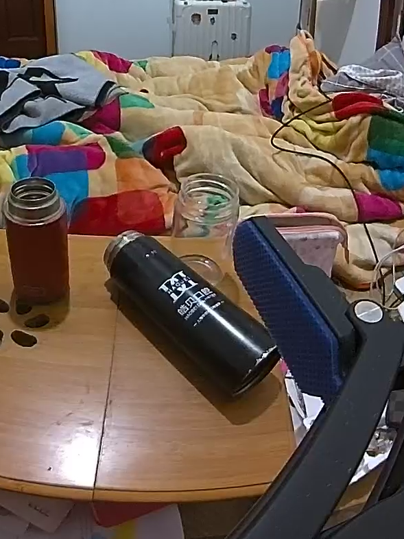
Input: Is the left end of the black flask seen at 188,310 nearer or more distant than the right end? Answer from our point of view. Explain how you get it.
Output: Ends: left 112,239; right 263,377
Axis, right to left (right, down, forward): [-0.68, -0.56, 0.47]
Result: More distant.
